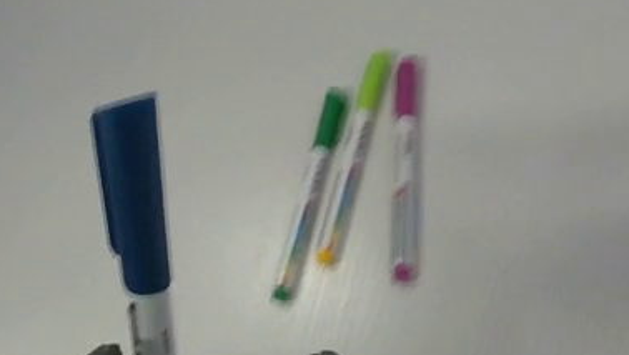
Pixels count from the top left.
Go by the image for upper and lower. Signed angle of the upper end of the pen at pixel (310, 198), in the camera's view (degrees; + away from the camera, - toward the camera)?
18
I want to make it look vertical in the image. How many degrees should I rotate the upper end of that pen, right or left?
Turn it 15° left.
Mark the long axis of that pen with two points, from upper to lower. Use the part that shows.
(339, 90) and (282, 301)
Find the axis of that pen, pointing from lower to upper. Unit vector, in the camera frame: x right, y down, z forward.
[0.24, -0.91, 0.34]
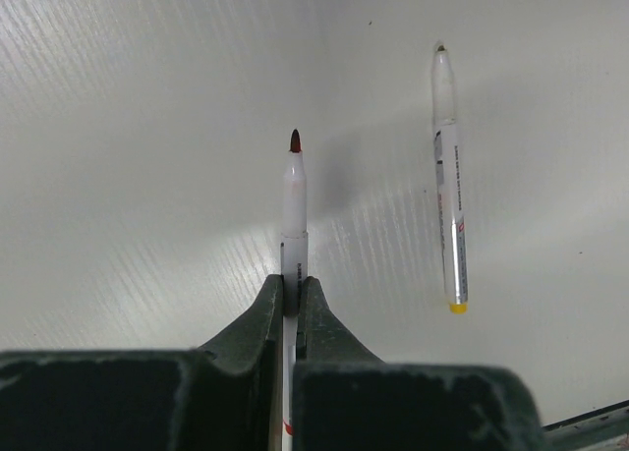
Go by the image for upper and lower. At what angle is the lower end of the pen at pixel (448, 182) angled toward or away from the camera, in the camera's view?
19° away from the camera.
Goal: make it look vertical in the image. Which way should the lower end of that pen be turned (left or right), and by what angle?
Turn it 3° left.
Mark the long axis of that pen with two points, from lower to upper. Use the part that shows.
(455, 312) and (440, 43)
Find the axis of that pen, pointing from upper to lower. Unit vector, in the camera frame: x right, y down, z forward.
[0.19, 0.92, 0.36]
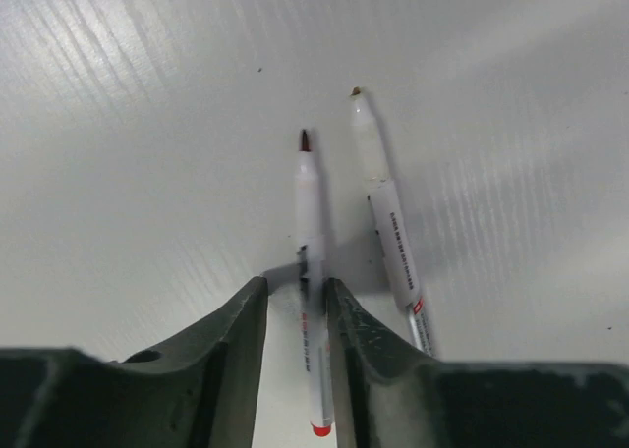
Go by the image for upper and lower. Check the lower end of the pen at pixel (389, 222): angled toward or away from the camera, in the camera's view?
Away from the camera.
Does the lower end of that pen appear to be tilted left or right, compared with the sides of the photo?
Right.
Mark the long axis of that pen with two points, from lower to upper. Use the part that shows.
(424, 356) and (354, 88)
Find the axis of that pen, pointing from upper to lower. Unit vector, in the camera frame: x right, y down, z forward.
[0.30, 0.90, 0.30]
